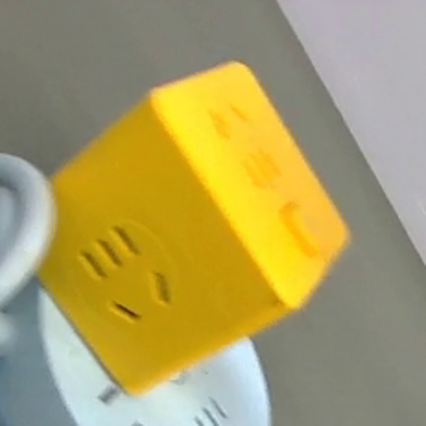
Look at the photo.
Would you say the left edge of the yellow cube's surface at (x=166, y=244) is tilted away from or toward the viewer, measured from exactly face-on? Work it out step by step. Normal (right, down, forward): [-0.39, 0.27, -0.88]
Result: away from the viewer
